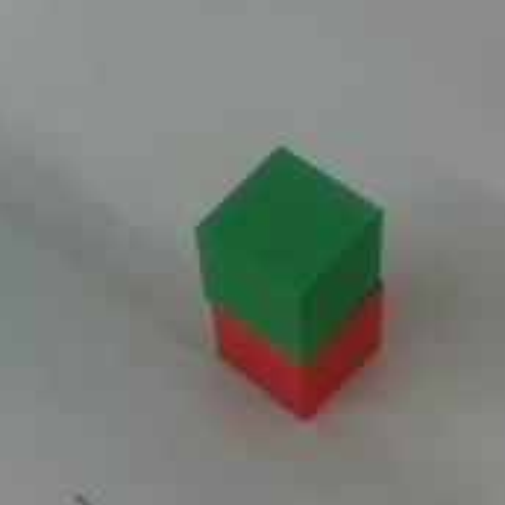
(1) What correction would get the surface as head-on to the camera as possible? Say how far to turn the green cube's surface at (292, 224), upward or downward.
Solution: turn it downward by 35°
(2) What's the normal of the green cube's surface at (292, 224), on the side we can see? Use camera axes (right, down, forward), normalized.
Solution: x=-0.04, y=-0.56, z=-0.83
